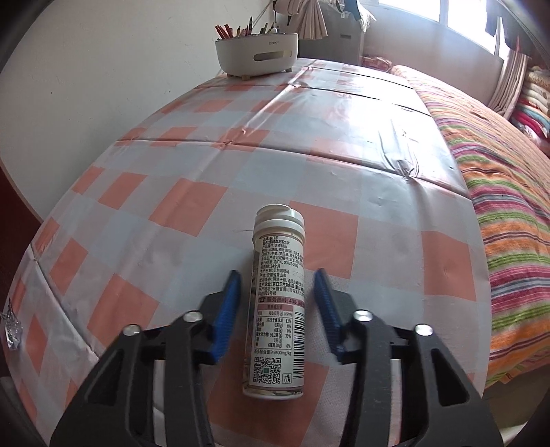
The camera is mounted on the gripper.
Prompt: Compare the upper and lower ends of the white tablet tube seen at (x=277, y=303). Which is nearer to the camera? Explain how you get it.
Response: Ends: upper (x=281, y=204); lower (x=272, y=399)
Axis, lower to upper (right, down, forward): (0.04, -0.81, 0.59)
Result: Lower

